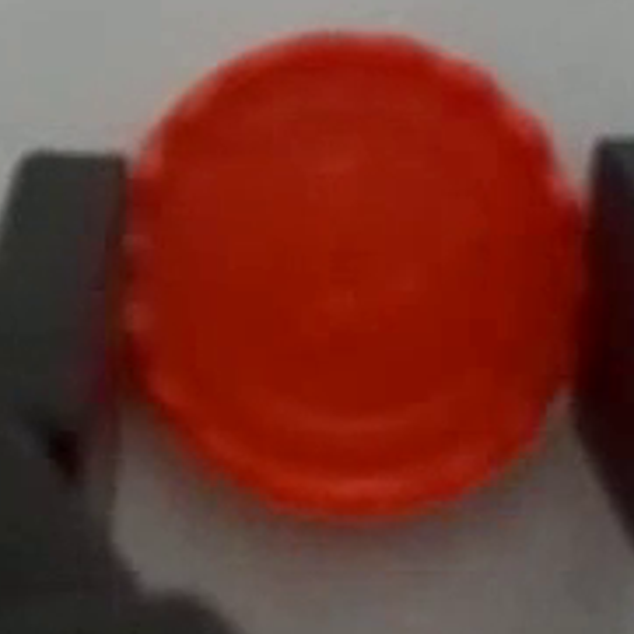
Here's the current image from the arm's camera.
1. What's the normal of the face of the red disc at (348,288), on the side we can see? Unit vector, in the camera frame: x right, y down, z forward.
[0.21, 0.00, -0.98]
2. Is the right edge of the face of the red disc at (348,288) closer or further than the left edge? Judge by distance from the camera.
further
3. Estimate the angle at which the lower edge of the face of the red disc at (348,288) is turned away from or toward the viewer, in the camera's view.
0 degrees
